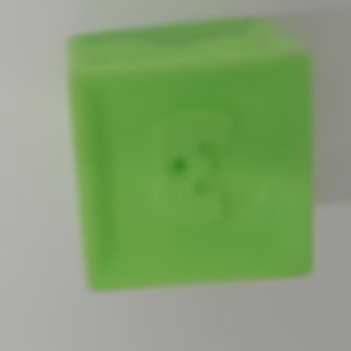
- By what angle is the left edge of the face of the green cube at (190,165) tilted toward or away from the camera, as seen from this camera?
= Toward by 8°.
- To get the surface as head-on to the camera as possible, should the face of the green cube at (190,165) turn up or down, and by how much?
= Turn it up by 13°.
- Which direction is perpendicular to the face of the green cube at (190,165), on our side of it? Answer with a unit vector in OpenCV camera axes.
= (0.11, 0.23, -0.97)
